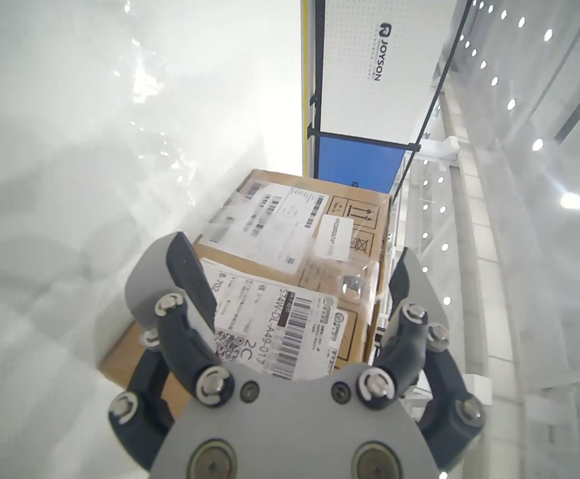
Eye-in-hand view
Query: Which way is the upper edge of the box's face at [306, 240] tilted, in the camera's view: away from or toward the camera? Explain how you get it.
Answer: Normal (right, down, forward): [-0.01, -0.61, -0.79]
Result: away from the camera
